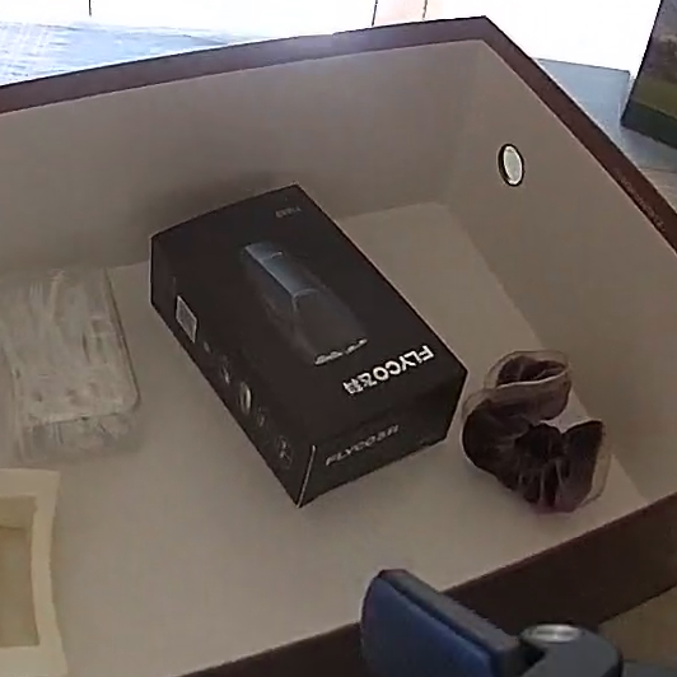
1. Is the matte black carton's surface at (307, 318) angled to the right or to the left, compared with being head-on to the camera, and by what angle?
right by 11 degrees
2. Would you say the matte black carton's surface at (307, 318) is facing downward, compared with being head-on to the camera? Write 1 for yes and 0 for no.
0
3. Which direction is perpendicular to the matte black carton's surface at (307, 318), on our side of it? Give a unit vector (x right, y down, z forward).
[0.18, -0.64, -0.75]
